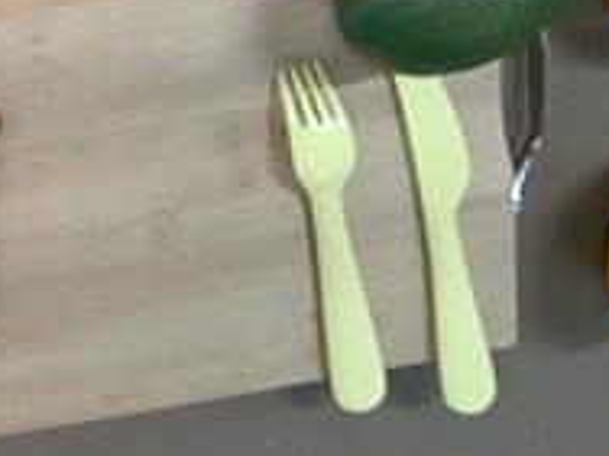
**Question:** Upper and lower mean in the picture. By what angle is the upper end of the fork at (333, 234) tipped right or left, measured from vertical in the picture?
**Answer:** left by 8°

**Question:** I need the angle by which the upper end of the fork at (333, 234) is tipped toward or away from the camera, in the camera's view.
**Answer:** toward by 27°

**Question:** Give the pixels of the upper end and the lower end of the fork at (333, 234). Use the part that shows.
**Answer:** (308, 64) and (359, 412)

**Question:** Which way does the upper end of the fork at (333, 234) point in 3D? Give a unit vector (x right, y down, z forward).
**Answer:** (-0.10, -0.89, -0.45)

